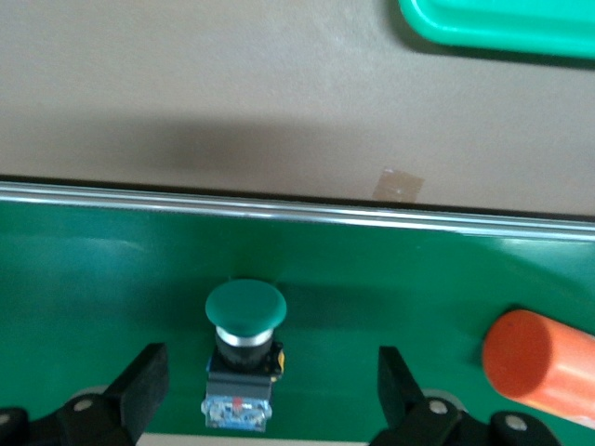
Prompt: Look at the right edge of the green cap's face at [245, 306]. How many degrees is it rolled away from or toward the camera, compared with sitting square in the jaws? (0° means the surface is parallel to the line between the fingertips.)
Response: Away by 5 degrees.

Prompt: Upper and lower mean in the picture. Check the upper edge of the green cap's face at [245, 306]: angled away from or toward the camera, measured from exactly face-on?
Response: Away.

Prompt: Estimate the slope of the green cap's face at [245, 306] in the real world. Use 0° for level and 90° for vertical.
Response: 73 degrees.

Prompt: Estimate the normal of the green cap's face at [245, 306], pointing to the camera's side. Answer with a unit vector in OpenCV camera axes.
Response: (0.08, -0.79, -0.61)

